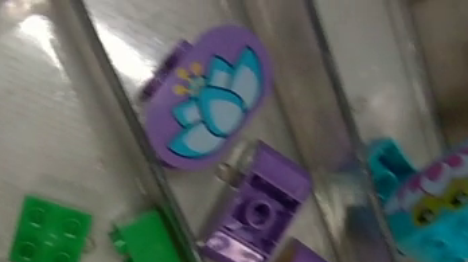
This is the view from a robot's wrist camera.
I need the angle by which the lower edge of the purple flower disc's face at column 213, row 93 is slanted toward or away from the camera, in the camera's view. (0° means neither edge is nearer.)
Toward the camera by 7°.
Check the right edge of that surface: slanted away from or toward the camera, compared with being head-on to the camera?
Away from the camera.
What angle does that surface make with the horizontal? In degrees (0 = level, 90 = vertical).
1°.
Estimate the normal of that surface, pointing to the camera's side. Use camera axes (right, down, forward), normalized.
(0.33, -0.05, -0.94)
